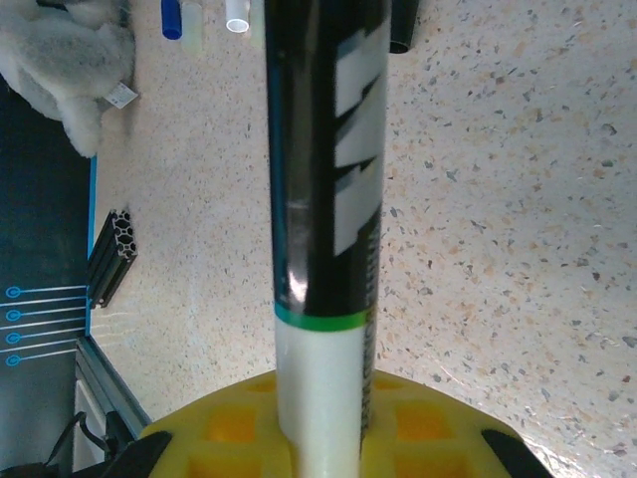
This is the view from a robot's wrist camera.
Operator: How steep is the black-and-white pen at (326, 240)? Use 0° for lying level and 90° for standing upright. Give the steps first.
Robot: Ends: lower (321, 477); upper (331, 0)
Axis, upper to lower (right, down, forward): (-0.01, 0.97, 0.24)
Up: (-0.73, 0.00, -0.68)
Result: 9 deg
